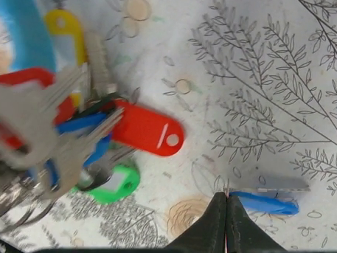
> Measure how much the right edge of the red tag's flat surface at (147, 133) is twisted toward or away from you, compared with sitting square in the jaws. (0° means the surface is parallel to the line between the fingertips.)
away from me by 13 degrees
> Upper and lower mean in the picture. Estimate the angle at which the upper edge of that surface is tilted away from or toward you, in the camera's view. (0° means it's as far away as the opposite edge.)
away from me by 1 degree
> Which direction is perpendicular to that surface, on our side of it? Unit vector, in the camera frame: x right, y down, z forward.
[0.02, -0.05, -1.00]
